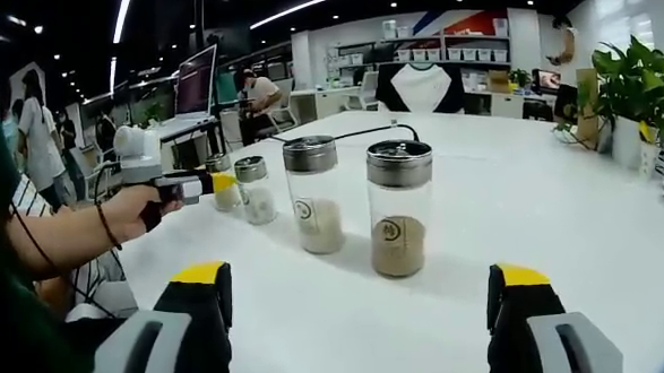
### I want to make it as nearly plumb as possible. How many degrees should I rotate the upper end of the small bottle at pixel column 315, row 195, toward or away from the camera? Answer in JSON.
{"turn": "toward", "degrees": 2}

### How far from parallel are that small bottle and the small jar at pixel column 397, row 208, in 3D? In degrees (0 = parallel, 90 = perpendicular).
1 deg

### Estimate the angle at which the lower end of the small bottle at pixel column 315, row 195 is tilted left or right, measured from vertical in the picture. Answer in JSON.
{"direction": "right", "degrees": 8}

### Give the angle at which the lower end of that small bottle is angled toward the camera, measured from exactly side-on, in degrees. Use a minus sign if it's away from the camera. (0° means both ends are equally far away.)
-27

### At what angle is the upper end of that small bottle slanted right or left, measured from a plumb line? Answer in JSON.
{"direction": "right", "degrees": 2}

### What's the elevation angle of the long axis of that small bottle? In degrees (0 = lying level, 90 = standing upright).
87 deg

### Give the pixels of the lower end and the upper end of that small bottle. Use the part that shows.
column 324, row 254 and column 308, row 136

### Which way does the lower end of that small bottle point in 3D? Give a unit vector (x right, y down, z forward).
[0.09, 0.91, 0.39]

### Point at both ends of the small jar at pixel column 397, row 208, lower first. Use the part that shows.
column 395, row 276 and column 398, row 140

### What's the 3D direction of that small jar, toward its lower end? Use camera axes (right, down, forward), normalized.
[0.09, 0.90, 0.41]

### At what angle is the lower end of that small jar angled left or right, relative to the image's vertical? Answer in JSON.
{"direction": "left", "degrees": 1}

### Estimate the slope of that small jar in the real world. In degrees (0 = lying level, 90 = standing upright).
88 deg

